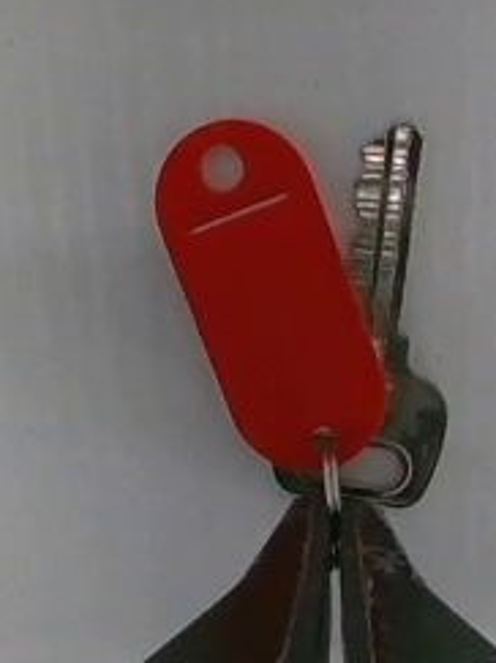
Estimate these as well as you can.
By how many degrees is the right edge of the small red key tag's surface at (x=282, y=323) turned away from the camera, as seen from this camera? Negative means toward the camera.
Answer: -11
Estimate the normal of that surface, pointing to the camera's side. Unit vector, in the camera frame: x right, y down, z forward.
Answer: [-0.22, 0.16, -0.96]
